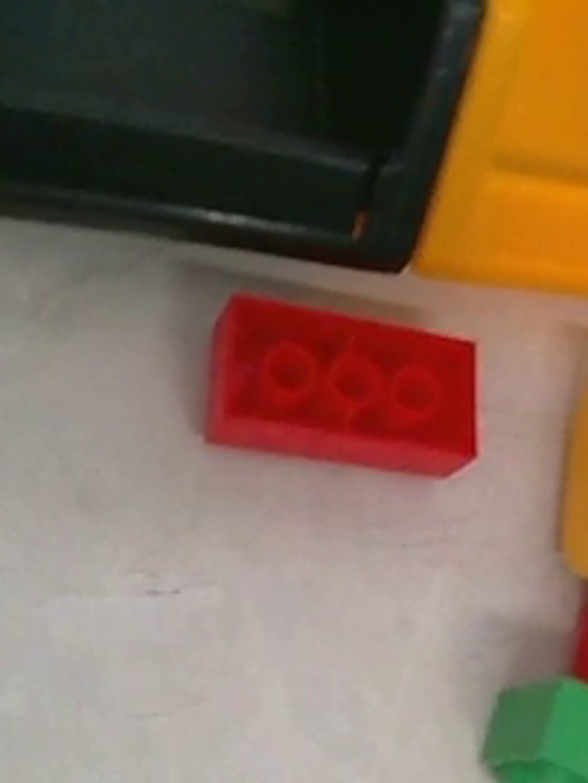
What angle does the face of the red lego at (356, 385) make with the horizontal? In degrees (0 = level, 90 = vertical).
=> 5°
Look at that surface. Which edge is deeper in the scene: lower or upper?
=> upper
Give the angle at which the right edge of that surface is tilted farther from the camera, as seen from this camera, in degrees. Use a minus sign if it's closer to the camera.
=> 20
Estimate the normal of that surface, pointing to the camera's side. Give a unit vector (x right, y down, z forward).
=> (0.28, -0.27, -0.92)
